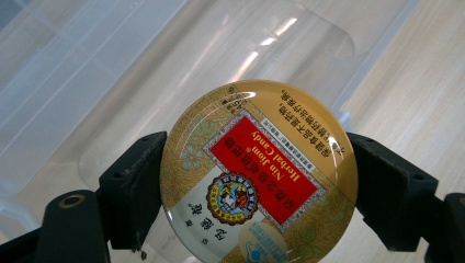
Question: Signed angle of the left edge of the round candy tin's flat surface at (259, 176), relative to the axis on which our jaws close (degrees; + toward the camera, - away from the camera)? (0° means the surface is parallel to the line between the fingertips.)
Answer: -2

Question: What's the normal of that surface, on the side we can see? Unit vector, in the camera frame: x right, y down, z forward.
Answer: [-0.04, -0.07, -1.00]

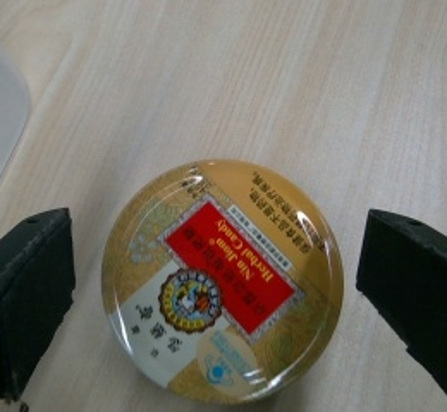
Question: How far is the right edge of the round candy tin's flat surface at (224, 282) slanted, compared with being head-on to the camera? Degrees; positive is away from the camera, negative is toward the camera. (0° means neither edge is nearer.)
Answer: 3

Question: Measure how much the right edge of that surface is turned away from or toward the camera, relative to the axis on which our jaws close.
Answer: 3° toward

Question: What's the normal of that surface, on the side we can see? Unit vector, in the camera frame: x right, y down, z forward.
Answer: [0.05, -0.22, -0.97]

